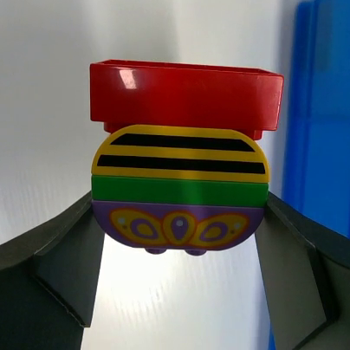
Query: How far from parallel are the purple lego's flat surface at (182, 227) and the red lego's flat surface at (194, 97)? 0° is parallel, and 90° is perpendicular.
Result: 2 degrees.
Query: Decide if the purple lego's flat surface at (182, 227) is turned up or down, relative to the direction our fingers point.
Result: Up.
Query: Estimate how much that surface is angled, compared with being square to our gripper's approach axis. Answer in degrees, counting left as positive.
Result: -1
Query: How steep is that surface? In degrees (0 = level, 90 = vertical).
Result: 20 degrees.
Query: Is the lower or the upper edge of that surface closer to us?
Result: Upper.
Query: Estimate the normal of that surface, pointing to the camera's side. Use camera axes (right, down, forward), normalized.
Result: [-0.01, 0.41, -0.91]
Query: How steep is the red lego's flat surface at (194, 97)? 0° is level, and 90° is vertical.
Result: 19 degrees.
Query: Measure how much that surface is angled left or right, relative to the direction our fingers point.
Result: 0 degrees.
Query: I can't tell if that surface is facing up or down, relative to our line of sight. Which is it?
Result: Down.
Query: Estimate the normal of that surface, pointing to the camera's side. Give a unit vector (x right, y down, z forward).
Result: [-0.02, 0.38, -0.93]
